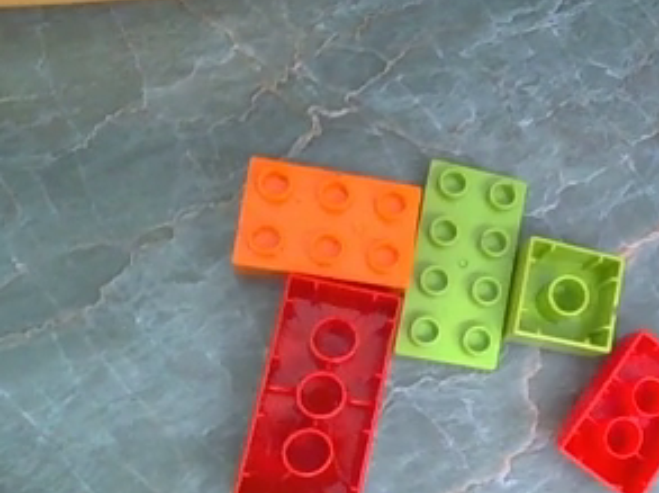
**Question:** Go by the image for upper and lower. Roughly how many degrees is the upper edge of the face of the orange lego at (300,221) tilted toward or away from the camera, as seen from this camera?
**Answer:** away from the camera by 14°

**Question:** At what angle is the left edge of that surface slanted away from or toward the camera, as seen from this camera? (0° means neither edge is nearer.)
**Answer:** toward the camera by 1°

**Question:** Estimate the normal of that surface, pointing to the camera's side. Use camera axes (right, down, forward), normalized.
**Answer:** (0.05, -0.22, -0.98)

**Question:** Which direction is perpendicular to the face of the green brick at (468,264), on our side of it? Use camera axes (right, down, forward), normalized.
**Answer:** (0.05, -0.22, -0.98)

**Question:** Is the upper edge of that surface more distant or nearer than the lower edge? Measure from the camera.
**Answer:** more distant

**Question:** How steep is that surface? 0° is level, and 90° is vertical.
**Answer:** 1°

